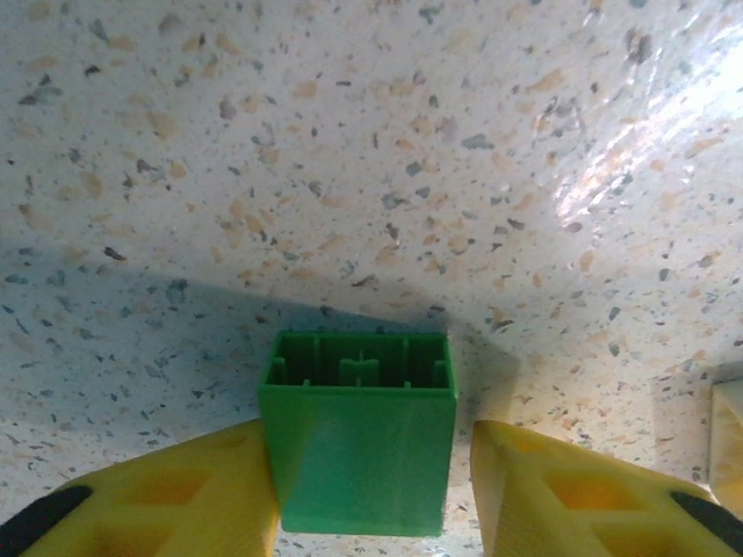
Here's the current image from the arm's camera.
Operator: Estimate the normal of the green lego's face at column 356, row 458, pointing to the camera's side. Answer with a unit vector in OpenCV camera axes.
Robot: [-0.04, 0.45, -0.89]
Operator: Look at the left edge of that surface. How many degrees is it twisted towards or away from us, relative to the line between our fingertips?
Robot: 1° away from us
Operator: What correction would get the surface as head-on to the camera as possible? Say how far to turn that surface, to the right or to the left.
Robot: Turn it 6° to the right
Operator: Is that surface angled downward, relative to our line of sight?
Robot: Yes
